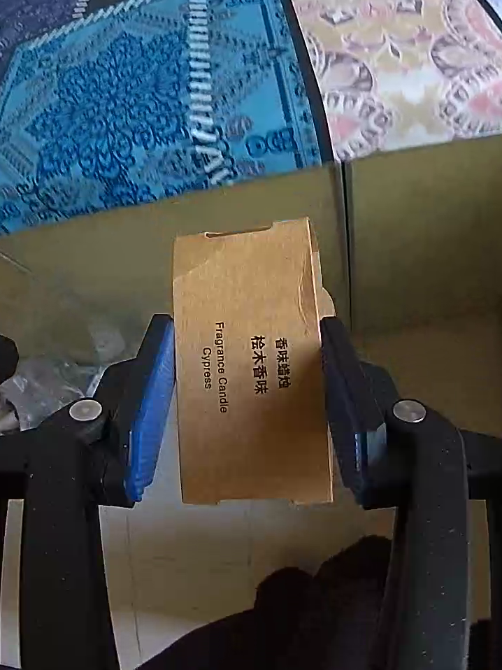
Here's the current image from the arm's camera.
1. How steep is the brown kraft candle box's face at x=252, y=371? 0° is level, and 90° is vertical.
7 degrees
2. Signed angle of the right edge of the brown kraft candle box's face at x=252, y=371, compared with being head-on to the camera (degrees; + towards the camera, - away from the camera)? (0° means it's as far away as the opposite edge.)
9
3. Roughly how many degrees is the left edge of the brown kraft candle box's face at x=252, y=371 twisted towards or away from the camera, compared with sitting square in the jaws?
10 degrees away
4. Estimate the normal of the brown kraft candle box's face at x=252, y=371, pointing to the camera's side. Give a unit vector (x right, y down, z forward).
(-0.15, -0.10, -0.98)
